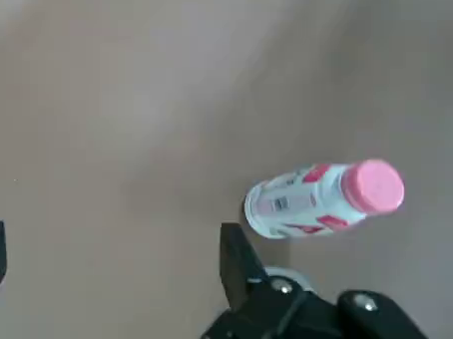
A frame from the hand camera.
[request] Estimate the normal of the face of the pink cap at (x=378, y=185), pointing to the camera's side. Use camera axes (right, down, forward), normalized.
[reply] (0.32, -0.16, -0.93)
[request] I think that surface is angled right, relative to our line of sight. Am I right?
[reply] yes
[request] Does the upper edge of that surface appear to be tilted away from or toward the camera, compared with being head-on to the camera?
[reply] away
